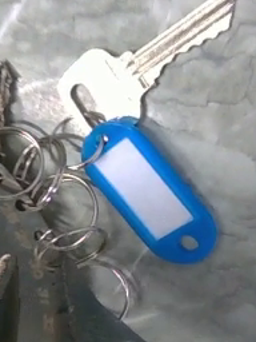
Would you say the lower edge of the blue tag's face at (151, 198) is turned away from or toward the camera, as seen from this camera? away from the camera
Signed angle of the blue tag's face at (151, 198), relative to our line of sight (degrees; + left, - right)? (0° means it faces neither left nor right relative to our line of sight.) 18
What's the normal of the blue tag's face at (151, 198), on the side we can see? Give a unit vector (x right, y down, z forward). x=-0.31, y=0.37, z=-0.87
